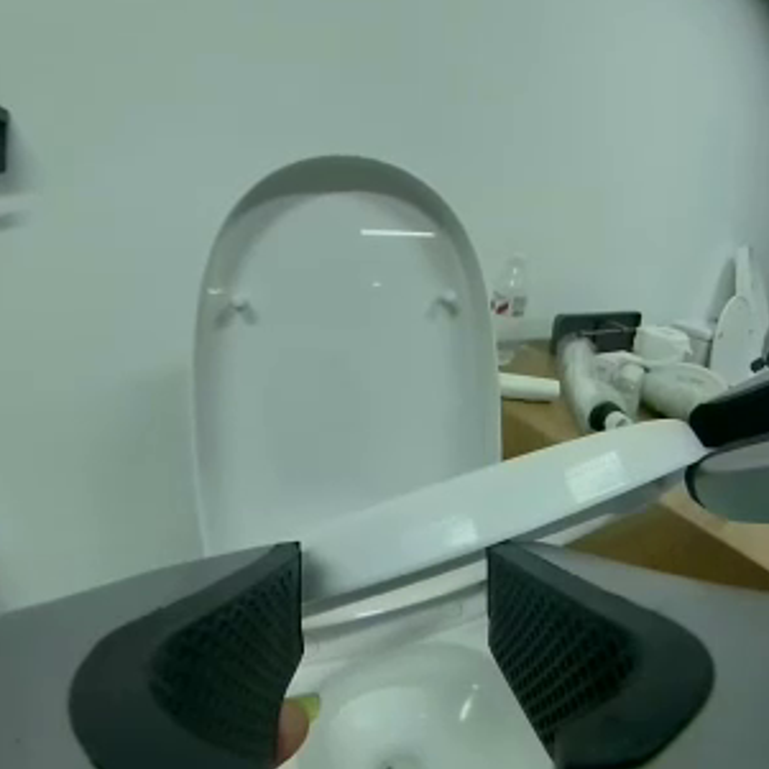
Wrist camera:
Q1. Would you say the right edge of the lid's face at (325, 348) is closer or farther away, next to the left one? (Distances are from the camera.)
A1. Farther away.

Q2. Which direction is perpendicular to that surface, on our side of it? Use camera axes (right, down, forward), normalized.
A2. [0.32, 0.18, -0.93]

